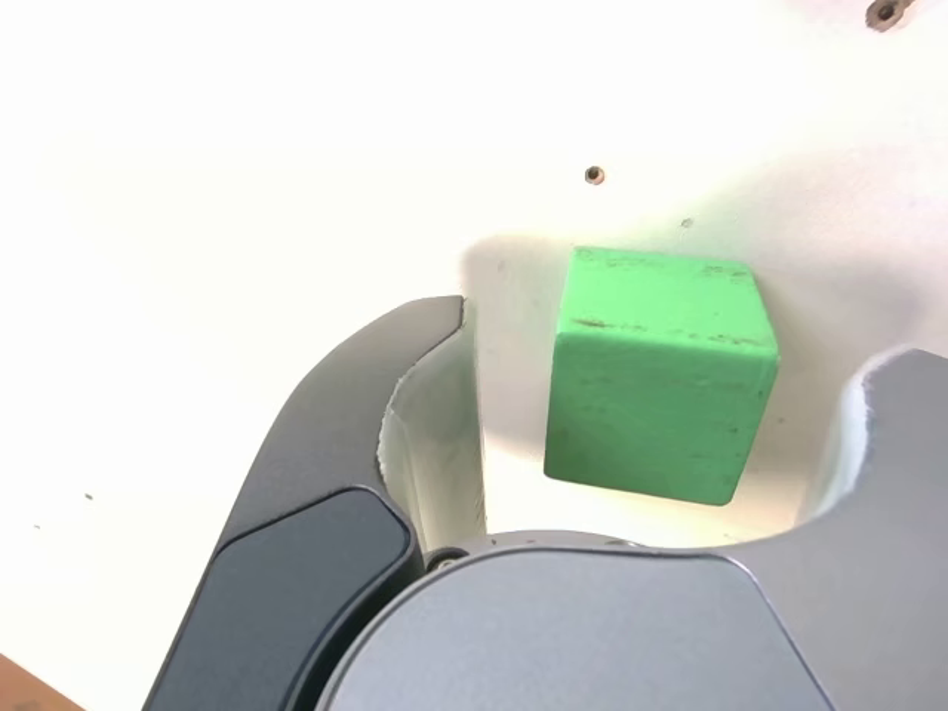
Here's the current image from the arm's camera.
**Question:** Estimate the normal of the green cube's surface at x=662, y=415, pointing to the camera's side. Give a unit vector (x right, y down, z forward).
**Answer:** [-0.22, 0.48, -0.85]

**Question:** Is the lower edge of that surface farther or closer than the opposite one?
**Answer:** farther

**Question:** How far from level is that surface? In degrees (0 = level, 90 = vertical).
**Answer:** 5°

